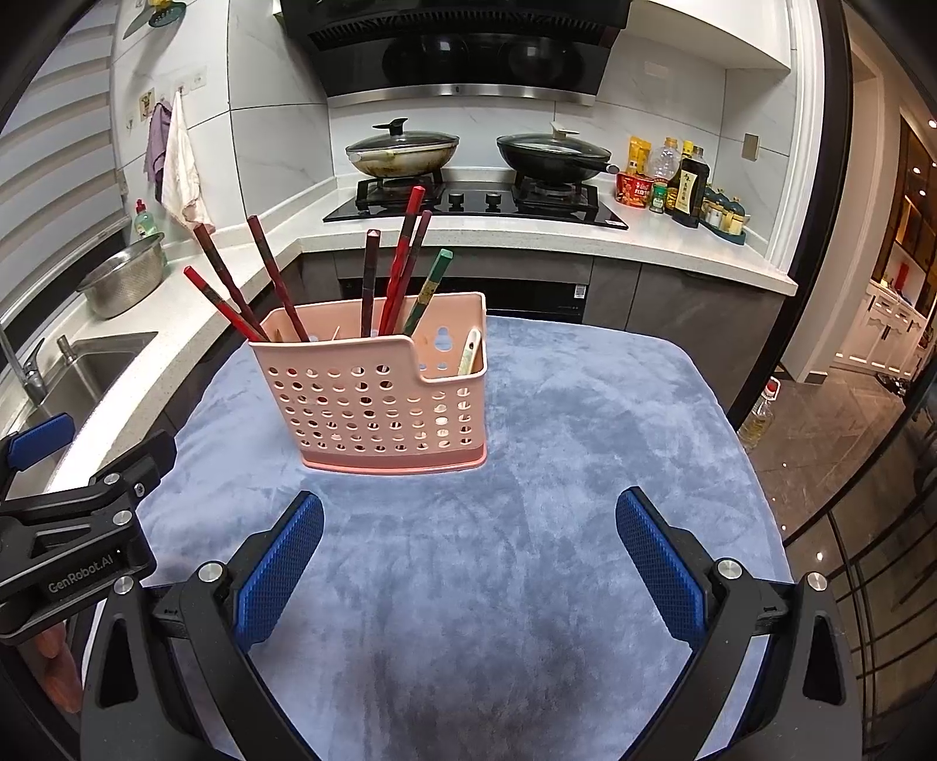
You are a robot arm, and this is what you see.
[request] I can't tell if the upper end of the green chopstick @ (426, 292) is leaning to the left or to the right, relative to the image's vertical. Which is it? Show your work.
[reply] Ends: upper (448, 249); lower (405, 335)
Result: To the right
